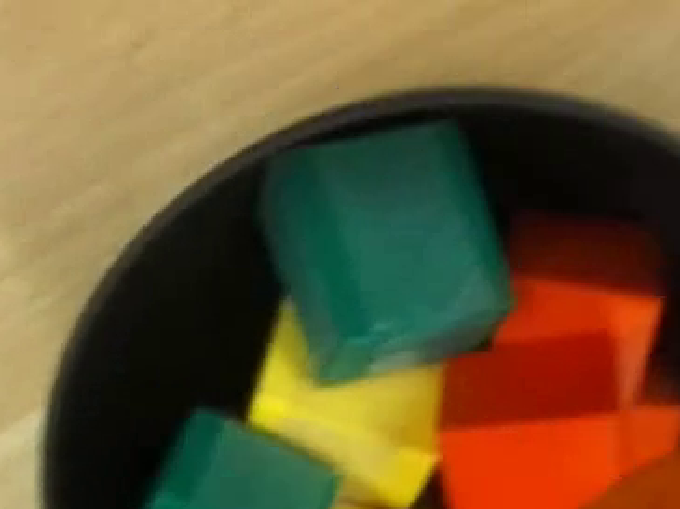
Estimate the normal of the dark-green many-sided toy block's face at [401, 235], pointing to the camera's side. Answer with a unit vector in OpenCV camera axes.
(0.01, -0.29, -0.96)
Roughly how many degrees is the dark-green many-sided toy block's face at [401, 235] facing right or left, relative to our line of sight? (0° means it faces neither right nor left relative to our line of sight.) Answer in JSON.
{"direction": "right", "degrees": 3}
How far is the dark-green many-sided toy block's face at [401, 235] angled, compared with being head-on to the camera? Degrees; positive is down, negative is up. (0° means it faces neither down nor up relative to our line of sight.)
-18
